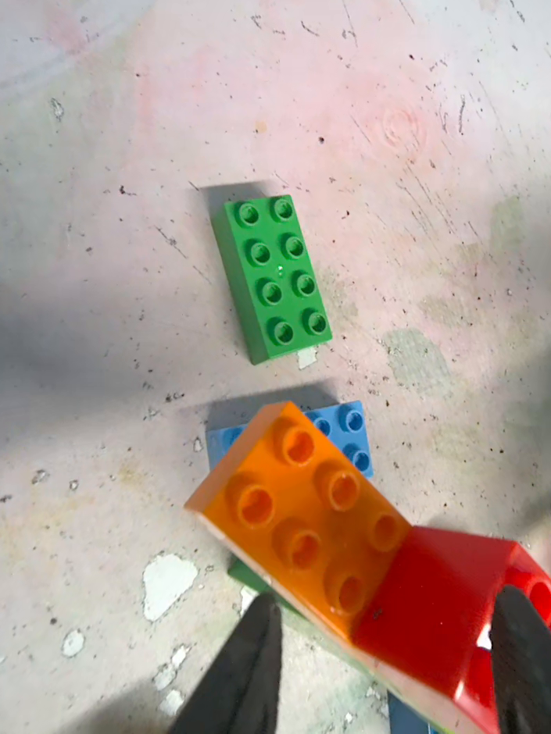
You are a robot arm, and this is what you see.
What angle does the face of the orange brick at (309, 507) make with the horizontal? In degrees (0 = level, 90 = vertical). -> 5°.
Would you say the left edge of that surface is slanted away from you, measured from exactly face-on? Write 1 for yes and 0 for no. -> 0
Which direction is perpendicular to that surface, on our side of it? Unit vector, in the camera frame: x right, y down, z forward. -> (0.30, -0.09, -0.95)
